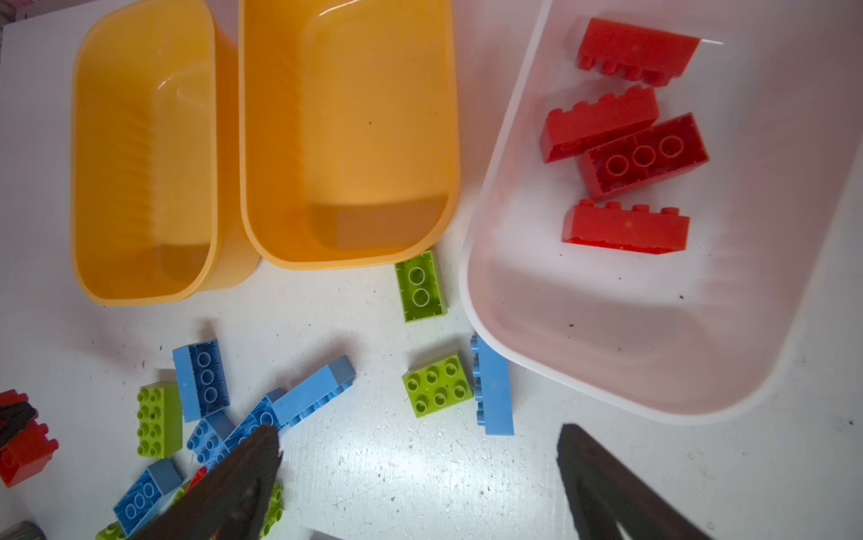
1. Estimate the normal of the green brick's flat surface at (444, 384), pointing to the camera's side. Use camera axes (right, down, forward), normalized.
x=-0.20, y=-0.05, z=-0.98
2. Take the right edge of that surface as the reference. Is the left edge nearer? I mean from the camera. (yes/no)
no
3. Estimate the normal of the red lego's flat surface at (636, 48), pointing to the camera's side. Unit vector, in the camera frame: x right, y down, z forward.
x=-0.33, y=0.30, z=-0.90
